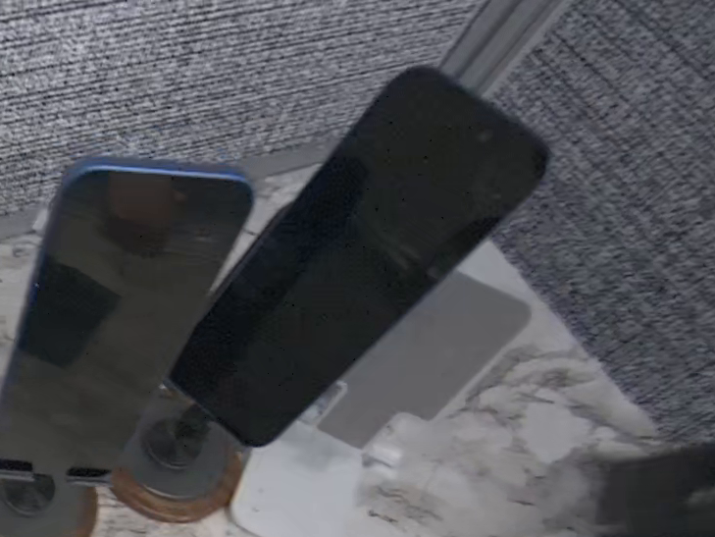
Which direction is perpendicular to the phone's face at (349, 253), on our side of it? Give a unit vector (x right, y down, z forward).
(-0.18, 0.07, -0.98)
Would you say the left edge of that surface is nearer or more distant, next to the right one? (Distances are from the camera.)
more distant
